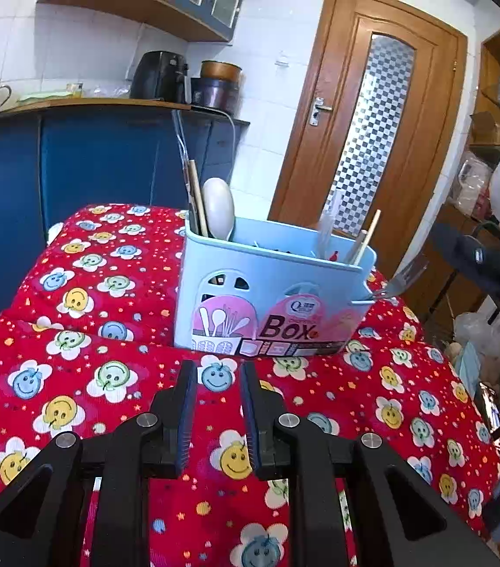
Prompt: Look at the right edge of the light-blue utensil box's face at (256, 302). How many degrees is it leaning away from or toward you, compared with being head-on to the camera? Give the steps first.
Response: Normal (right, down, forward): x=0.16, y=0.55, z=-0.82
Result: 13° away.

